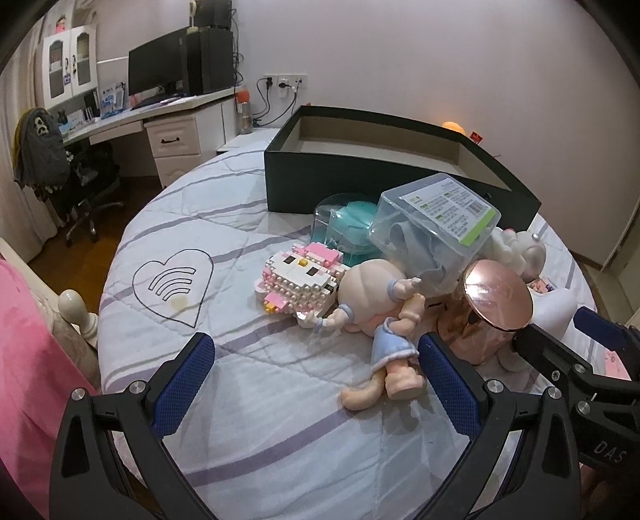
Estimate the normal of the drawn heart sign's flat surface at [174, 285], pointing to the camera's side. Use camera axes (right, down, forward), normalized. x=0.08, y=-0.70, z=-0.71
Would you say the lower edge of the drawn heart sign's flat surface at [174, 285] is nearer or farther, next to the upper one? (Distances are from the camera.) Nearer
